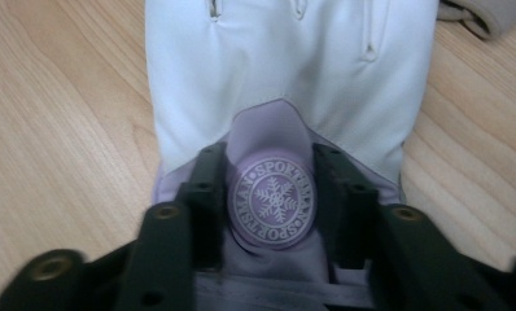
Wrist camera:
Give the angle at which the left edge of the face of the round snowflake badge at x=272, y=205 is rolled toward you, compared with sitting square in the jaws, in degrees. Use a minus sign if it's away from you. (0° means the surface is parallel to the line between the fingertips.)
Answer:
1
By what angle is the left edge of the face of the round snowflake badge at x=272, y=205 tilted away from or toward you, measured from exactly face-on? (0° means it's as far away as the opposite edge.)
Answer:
toward by 7 degrees
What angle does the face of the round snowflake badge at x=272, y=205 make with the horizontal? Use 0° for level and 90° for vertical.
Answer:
10 degrees
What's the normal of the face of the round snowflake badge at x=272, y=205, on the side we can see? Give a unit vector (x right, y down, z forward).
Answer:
x=0.08, y=-0.07, z=-0.99
